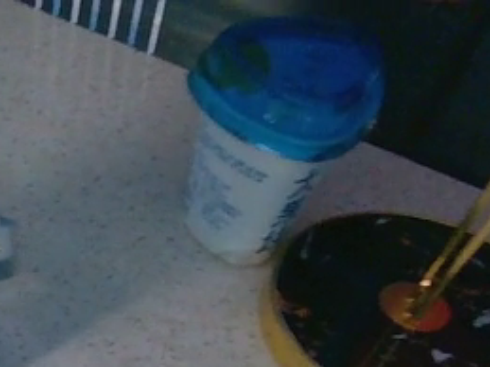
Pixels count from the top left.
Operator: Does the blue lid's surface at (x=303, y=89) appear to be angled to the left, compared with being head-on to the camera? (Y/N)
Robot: N
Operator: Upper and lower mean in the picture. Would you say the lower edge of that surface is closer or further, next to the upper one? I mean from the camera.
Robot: closer
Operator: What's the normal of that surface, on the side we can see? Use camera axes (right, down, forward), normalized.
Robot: [0.25, -0.67, -0.70]
